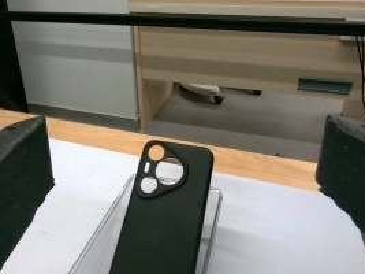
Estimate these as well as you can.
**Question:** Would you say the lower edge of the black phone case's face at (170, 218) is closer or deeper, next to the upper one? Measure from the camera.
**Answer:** closer

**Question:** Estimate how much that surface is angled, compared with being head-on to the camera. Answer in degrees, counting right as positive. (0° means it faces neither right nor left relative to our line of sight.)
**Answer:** -9

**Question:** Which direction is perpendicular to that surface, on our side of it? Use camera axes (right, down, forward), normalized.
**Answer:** [-0.13, -0.41, -0.90]

